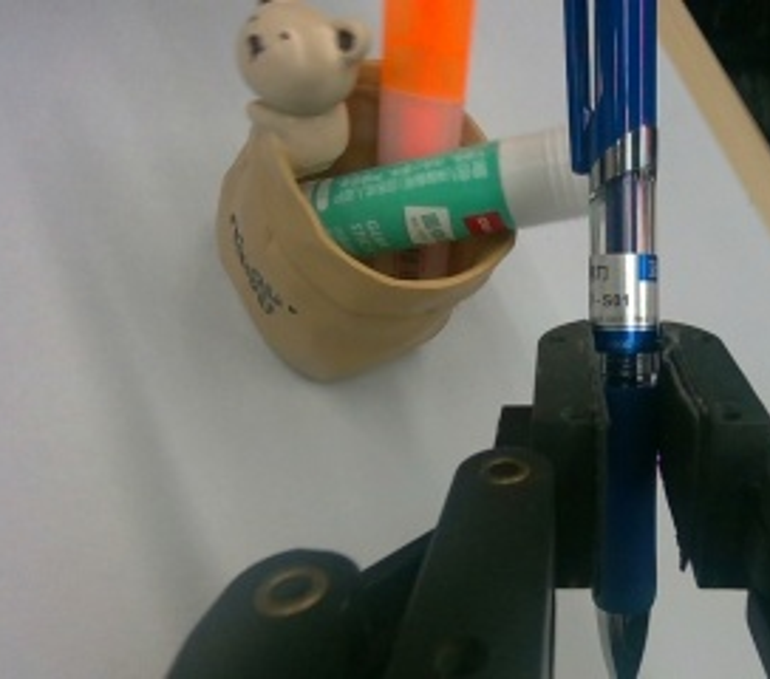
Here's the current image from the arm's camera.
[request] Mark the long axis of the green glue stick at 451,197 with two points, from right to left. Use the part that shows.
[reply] 583,172 and 311,224
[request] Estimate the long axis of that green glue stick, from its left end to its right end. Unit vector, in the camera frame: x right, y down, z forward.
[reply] x=0.88, y=-0.14, z=-0.45
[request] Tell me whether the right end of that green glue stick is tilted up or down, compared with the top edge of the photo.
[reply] up
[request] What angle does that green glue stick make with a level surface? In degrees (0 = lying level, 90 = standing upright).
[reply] 44 degrees
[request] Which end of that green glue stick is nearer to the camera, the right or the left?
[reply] the right end
